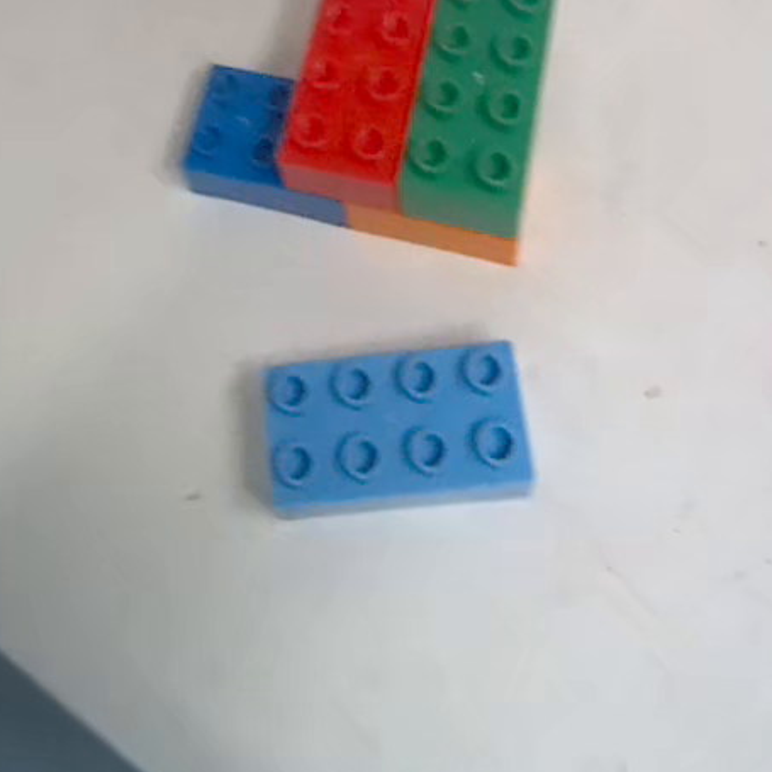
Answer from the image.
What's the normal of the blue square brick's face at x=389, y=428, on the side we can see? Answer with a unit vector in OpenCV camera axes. (-0.08, -0.21, -0.97)
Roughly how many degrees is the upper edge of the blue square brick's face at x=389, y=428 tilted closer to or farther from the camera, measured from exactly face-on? 10 degrees farther from the camera
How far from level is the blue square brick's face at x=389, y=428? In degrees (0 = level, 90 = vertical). 2 degrees
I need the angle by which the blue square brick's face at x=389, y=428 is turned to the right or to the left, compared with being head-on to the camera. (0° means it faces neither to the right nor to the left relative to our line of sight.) 5 degrees to the left
